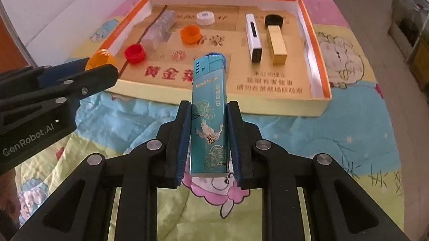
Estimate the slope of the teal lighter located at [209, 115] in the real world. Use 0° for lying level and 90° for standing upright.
12 deg.

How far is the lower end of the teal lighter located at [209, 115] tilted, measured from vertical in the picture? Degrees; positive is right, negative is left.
0

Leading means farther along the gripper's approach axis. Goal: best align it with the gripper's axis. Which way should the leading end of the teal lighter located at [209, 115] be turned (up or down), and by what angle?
Turn it 39 deg down.

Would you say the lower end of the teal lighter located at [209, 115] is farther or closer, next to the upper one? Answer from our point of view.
Closer.

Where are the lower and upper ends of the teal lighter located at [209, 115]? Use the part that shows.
[209, 177] and [209, 52]

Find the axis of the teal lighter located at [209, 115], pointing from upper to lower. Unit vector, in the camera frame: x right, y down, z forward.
(0.02, 0.96, -0.29)

